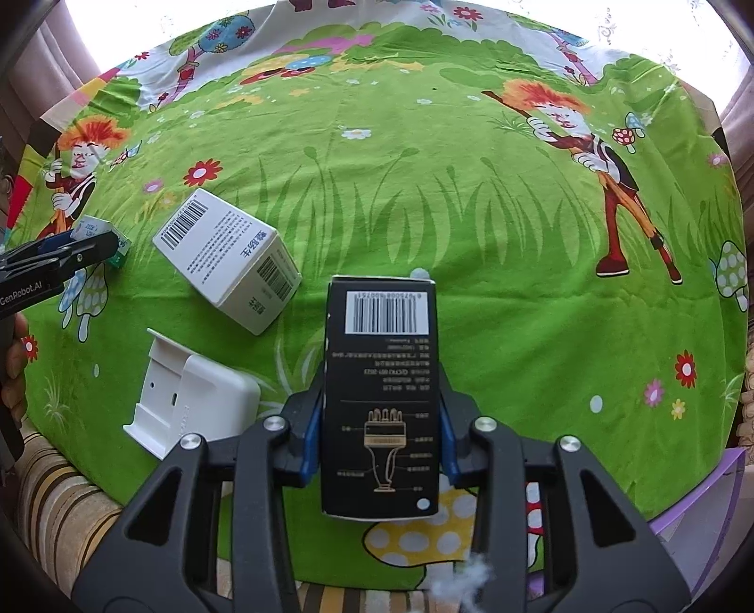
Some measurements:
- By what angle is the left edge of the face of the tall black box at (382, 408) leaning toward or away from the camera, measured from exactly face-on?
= 0 degrees.
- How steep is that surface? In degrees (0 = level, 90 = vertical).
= 2 degrees.
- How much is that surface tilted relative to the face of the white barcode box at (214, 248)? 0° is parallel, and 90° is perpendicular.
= 3 degrees.
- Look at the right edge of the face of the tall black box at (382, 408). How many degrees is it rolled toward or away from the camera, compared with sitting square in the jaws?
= 0 degrees.
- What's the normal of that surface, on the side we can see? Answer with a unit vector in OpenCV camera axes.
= [-0.01, -0.31, -0.95]
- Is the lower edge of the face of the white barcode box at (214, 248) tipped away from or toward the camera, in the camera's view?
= Toward the camera.
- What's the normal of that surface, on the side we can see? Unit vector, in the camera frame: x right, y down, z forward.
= [-0.06, -0.34, -0.94]
